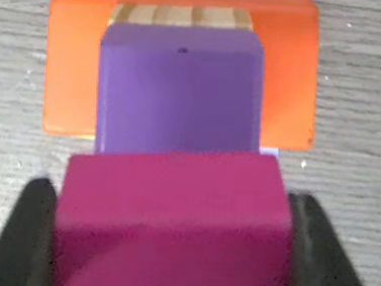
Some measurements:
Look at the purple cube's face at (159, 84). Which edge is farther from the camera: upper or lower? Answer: the lower edge
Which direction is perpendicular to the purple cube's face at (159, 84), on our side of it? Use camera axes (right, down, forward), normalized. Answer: (0.03, 0.35, -0.94)
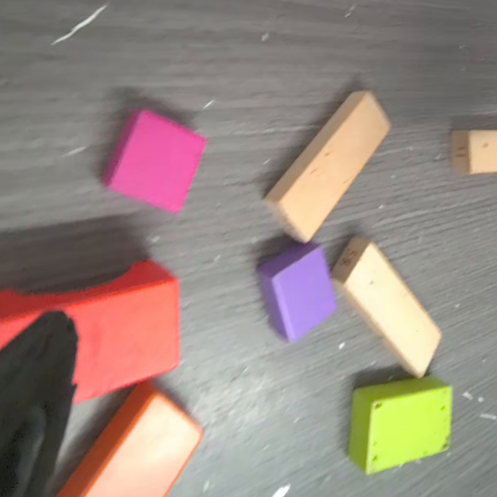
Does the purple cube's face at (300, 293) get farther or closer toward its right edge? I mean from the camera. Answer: farther
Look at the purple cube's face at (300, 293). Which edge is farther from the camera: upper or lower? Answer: the lower edge
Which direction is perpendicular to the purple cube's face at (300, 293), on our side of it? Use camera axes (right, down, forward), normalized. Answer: (0.47, 0.18, -0.86)
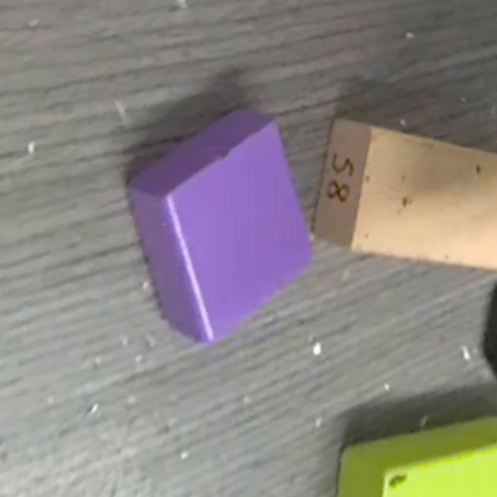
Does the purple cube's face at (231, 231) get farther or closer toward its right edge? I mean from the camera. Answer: farther
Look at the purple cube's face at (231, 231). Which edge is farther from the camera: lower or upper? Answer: the lower edge
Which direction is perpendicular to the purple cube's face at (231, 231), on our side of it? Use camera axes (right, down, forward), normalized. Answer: (0.59, 0.22, -0.77)
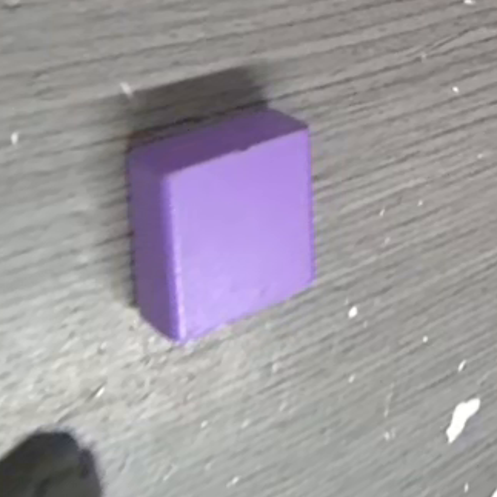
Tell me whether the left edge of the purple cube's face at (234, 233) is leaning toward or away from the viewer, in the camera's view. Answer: toward the viewer
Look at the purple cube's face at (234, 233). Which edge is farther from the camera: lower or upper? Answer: the lower edge
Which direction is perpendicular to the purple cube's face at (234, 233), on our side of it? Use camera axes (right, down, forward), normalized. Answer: (0.53, 0.31, -0.79)
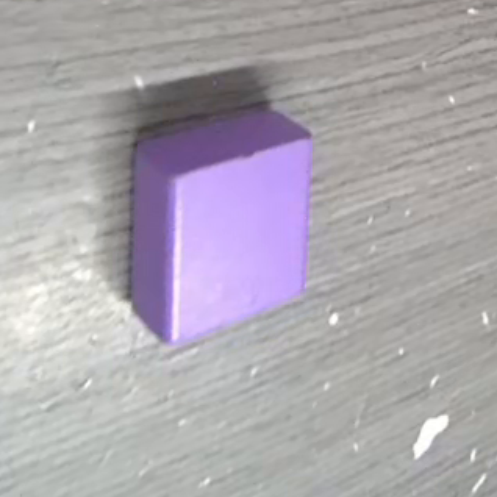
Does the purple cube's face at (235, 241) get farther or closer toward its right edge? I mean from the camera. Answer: farther
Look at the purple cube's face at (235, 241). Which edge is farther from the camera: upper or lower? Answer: the lower edge
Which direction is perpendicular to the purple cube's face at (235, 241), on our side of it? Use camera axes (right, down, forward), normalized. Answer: (0.52, 0.40, -0.75)
